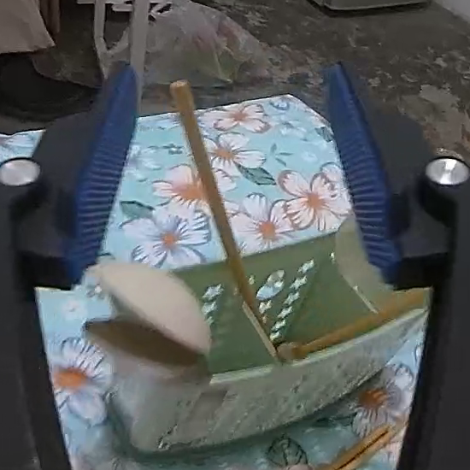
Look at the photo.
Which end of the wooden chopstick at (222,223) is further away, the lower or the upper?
The lower end.
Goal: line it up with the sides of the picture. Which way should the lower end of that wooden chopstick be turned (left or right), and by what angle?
Turn it 19° left.
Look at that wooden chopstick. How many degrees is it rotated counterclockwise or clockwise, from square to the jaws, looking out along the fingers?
16° counterclockwise.
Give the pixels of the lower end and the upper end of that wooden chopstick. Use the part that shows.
(272,360) and (177,81)
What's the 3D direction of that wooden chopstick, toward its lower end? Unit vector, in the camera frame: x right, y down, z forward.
[0.25, 0.80, 0.54]
